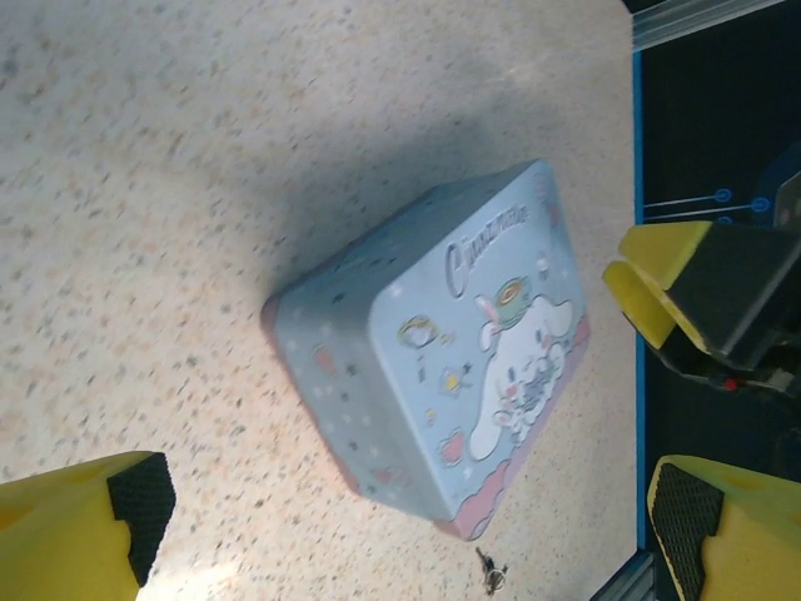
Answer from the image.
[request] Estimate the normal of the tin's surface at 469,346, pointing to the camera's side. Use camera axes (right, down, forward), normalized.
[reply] (0.73, -0.01, -0.68)
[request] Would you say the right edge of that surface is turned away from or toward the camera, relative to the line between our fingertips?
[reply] Away.
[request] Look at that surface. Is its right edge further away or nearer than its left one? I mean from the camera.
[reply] Further away.
